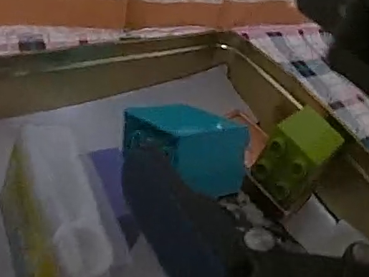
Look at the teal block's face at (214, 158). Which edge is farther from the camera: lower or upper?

Lower.

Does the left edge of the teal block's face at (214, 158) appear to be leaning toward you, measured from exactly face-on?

Yes.

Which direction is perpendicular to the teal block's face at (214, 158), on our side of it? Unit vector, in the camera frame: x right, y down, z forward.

(0.55, 0.24, -0.80)

